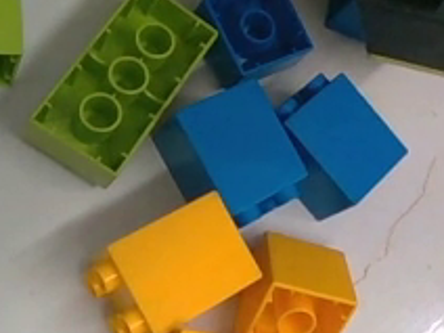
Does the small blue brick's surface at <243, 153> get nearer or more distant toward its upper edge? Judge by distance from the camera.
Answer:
more distant
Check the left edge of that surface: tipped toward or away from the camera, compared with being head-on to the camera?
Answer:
toward
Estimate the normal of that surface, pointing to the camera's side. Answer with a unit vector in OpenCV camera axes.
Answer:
[0.29, -0.23, -0.93]
